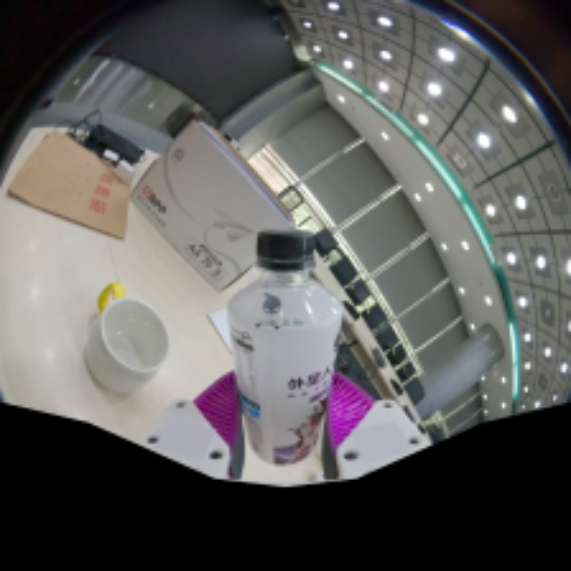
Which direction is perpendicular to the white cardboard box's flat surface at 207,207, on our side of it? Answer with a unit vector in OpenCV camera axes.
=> [0.00, 0.51, -0.86]
